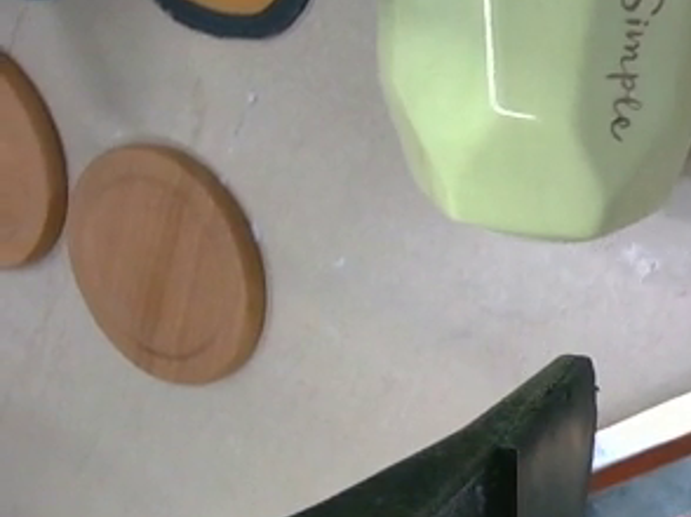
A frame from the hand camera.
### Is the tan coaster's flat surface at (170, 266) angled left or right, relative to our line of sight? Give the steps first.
Normal (right, down, forward): (-0.68, 0.23, -0.69)
Result: Left.

